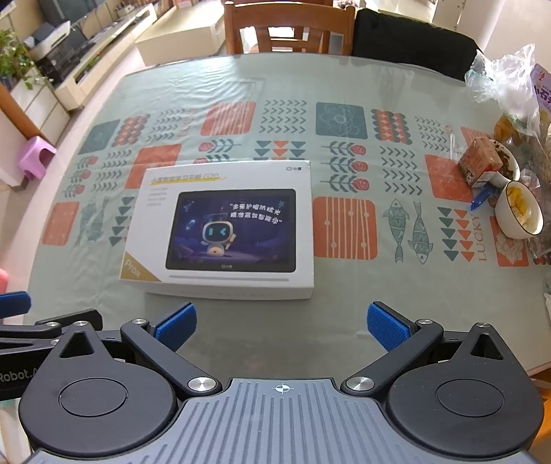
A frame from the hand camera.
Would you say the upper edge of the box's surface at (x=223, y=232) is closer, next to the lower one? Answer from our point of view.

Nope.

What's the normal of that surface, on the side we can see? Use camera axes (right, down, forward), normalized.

(-0.06, -0.40, -0.91)

